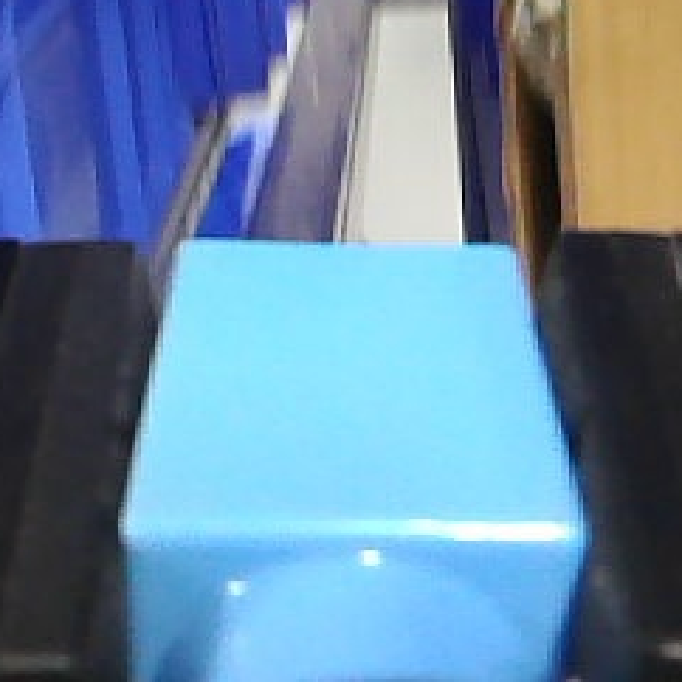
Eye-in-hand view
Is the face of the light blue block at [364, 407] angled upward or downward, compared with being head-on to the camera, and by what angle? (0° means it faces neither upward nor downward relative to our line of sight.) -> 51 degrees upward
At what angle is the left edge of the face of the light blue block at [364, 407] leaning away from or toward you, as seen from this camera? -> 5 degrees toward me
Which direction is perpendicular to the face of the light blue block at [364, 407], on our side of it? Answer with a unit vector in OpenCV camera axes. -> [0.05, -0.80, -0.59]
